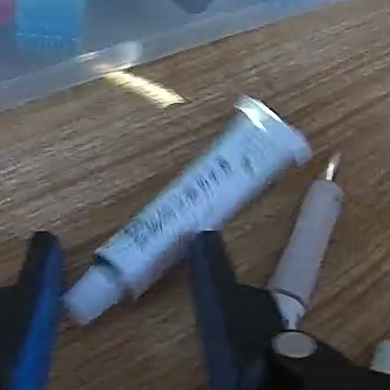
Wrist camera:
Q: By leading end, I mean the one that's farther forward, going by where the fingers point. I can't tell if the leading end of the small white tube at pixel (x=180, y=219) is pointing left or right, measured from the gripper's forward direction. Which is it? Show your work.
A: Ends: right (x=289, y=120); left (x=68, y=314)
Axis, left to right (right, down, forward): [0.70, -0.62, 0.36]
Fingers: [-0.13, -0.40, 0.91]
Result: right
